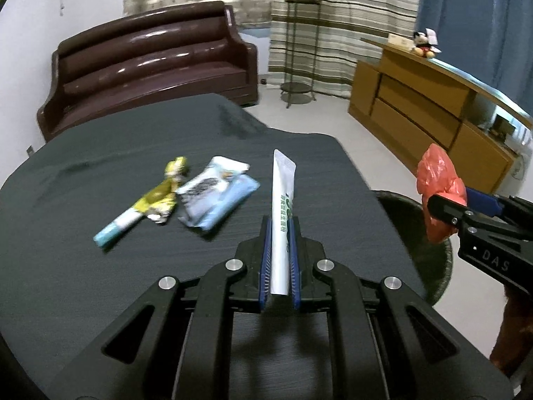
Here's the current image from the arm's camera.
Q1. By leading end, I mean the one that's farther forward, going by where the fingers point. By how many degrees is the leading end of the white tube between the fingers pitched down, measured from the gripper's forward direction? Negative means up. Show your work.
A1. Ends: upper (284, 150); lower (278, 294)
Axis, lower to upper (right, down, forward): [0.08, -0.75, 0.66]
Fingers: [0.05, -0.39, 0.92]
Result: -25

